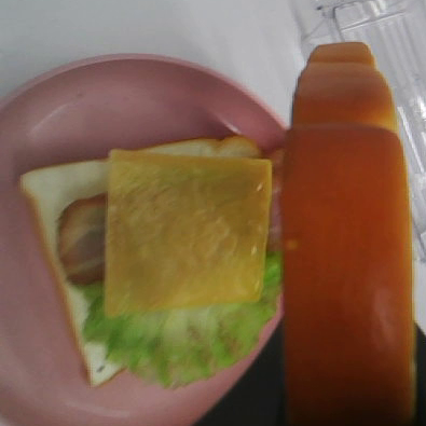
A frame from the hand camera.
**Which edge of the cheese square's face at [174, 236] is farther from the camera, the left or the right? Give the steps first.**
Normal (right, down, forward): (0.33, -0.04, -0.94)
Result: Right

